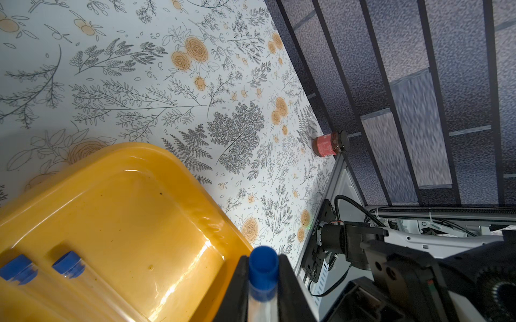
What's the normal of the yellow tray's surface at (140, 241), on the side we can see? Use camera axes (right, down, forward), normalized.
x=0.69, y=-0.15, z=-0.71
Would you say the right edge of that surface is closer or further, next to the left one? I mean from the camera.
Further
